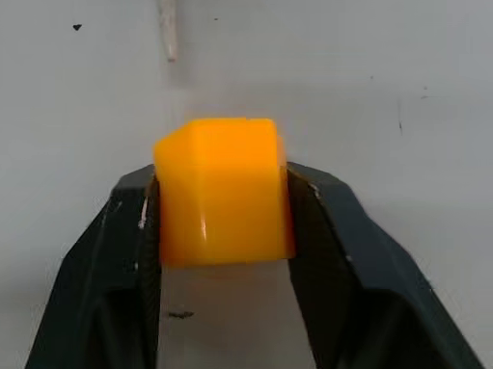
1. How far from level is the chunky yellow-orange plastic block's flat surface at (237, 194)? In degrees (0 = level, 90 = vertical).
7°.
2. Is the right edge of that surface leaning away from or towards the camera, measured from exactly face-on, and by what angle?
Away by 17°.
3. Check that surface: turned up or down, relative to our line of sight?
Up.
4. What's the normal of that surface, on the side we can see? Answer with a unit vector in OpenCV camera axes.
x=0.31, y=-0.16, z=-0.94
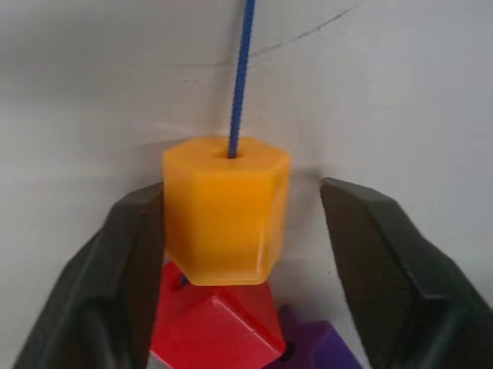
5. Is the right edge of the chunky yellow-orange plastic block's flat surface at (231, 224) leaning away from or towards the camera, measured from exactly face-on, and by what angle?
Away by 5°.
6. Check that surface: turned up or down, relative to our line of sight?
Down.
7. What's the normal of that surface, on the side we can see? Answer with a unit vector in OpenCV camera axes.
x=0.12, y=0.34, z=-0.93
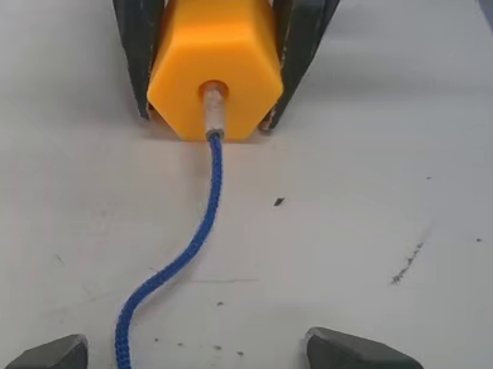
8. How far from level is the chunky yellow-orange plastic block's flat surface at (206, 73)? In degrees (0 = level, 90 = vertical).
89°.
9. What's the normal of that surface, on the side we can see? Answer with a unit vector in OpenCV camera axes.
x=0.02, y=0.75, z=-0.66
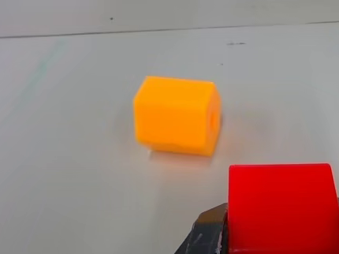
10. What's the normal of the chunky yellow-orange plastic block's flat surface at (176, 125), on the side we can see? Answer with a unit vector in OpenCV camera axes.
x=-0.28, y=0.44, z=-0.85
